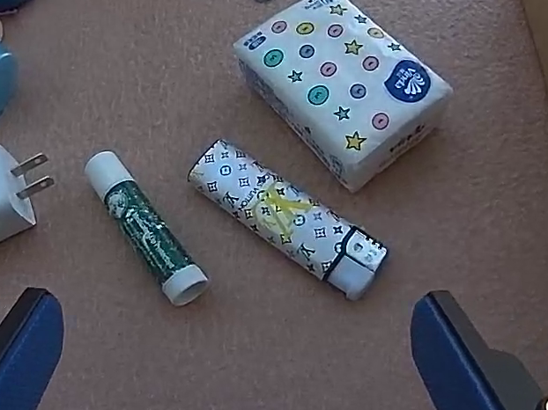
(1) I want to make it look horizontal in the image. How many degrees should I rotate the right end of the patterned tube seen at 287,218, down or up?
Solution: turn it up by 36°
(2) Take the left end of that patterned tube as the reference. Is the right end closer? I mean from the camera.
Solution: yes
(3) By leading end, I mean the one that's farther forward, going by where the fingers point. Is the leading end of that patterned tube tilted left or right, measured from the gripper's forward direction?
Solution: left
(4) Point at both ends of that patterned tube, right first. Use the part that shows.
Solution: 373,280 and 200,156
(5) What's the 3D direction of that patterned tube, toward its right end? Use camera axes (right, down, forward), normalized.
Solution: (0.77, 0.55, -0.32)
